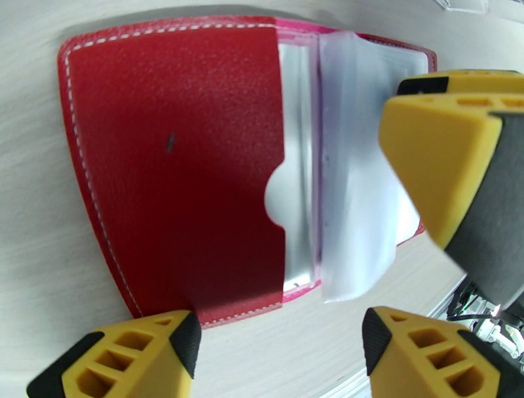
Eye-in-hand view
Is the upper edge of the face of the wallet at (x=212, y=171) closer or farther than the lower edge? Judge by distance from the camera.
closer
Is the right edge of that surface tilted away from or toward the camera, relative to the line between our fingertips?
away from the camera
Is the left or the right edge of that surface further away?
the right edge
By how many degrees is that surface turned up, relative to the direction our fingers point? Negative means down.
6
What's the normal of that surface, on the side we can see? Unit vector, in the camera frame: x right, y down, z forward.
x=0.44, y=0.34, z=-0.83
